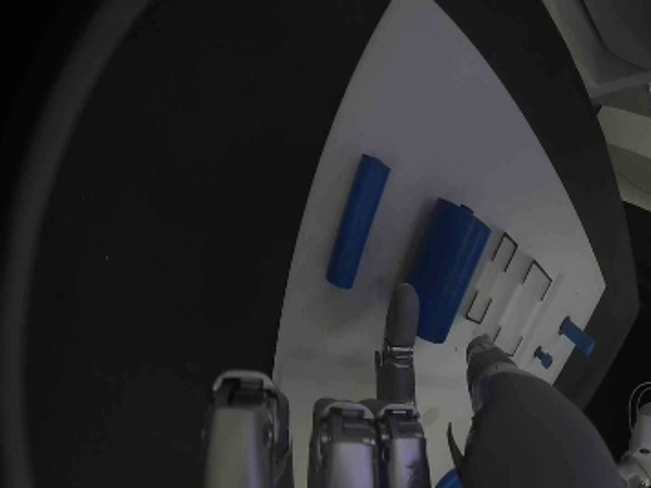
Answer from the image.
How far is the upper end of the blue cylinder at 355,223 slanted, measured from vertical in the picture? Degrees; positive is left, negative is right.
-17

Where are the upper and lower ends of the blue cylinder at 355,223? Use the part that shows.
376,159 and 338,286

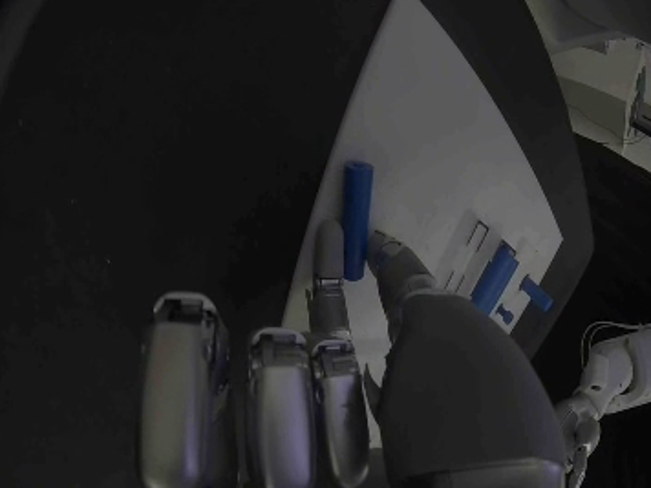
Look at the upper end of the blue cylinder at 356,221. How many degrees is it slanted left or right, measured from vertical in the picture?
3° right

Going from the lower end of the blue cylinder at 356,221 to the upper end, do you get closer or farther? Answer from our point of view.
closer

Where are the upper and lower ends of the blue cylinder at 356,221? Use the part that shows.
359,161 and 353,280

